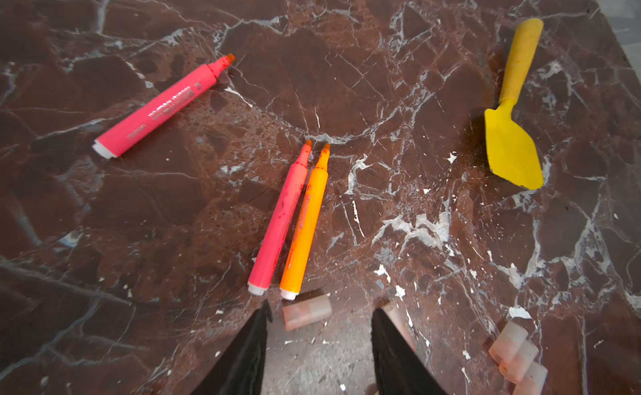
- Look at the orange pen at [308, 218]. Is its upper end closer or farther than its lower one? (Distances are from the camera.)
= farther
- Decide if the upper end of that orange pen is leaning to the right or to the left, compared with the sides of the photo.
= right
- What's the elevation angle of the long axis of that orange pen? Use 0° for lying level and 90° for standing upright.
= 2 degrees
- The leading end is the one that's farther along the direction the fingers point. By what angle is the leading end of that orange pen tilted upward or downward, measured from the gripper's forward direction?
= 46 degrees up
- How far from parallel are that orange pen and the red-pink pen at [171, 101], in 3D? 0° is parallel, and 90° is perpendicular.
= 26 degrees
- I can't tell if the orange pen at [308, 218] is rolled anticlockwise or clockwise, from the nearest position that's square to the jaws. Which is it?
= clockwise
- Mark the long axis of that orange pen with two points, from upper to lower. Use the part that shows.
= [328, 143] and [287, 299]
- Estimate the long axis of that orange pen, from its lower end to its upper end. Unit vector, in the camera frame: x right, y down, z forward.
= x=0.25, y=-0.93, z=0.28
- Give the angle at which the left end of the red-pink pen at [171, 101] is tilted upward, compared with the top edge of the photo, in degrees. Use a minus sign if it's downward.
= -36
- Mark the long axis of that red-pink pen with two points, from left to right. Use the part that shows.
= [99, 154] and [233, 55]
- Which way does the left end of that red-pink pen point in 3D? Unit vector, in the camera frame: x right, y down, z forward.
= x=-0.64, y=0.70, z=-0.30
